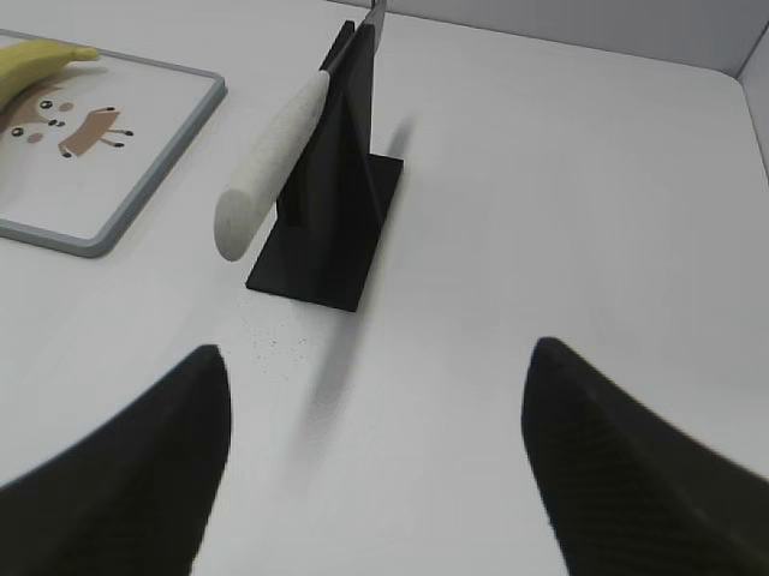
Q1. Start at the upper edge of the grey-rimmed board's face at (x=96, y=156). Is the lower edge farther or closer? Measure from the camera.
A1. closer

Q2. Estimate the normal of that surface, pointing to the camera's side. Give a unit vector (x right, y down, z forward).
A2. (0.05, -0.59, -0.80)

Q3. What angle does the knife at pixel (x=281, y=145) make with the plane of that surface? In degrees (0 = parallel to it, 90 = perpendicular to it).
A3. 4°

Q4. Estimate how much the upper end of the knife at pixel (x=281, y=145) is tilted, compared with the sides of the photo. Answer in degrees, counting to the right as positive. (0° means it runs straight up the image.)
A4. 33

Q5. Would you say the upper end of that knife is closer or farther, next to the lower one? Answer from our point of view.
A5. farther

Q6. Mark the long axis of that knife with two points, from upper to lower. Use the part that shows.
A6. (x=352, y=34) and (x=212, y=251)

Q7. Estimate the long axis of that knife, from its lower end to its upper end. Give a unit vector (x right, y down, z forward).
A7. (0.24, -0.72, 0.65)

